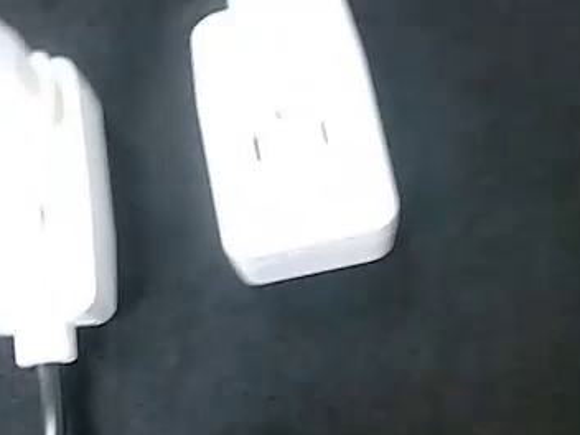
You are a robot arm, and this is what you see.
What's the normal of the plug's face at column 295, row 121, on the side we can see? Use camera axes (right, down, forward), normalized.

(-0.06, -0.35, -0.94)

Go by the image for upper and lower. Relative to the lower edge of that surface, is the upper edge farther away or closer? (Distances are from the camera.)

Farther away

